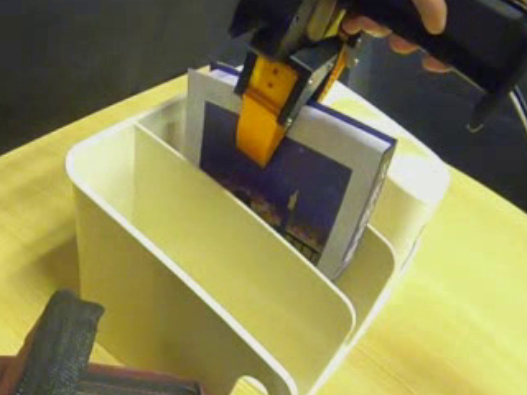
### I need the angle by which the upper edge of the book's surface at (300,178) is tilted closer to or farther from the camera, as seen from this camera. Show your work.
Normal (right, down, forward): (-0.54, 0.41, -0.73)
Result: closer by 26 degrees

